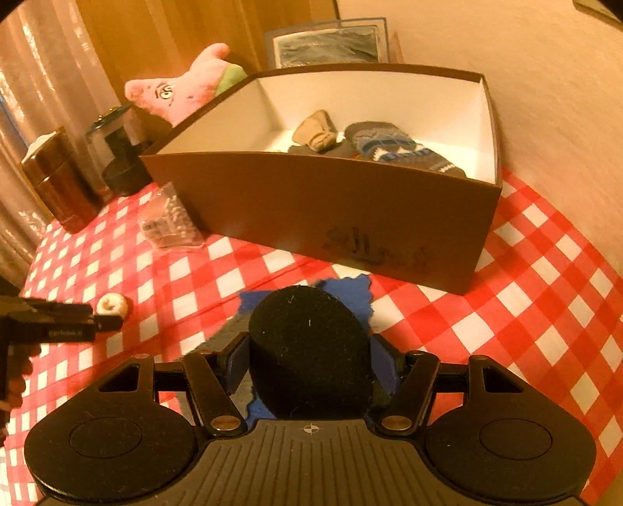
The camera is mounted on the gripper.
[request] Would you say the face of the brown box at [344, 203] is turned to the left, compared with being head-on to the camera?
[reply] Yes.
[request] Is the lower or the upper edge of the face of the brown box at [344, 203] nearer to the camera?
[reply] The upper edge.
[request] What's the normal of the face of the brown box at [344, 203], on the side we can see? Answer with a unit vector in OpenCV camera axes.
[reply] [-0.42, 0.76, -0.50]
